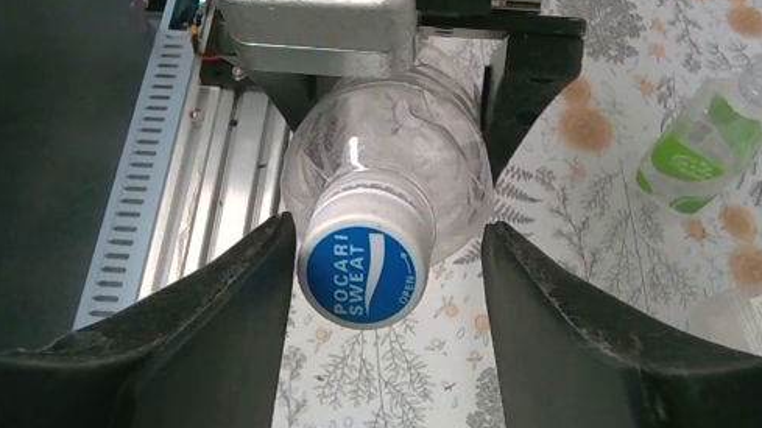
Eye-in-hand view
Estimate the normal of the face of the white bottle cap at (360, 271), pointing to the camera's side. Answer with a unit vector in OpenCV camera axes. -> [-0.07, 0.41, -0.91]
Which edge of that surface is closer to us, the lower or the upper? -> Upper
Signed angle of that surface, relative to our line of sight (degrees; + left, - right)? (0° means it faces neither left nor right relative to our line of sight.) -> 6
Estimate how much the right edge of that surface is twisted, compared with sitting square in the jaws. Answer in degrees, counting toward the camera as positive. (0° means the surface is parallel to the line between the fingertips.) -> 3
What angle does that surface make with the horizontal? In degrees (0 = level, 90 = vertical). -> 46 degrees
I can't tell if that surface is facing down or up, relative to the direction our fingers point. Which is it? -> Up
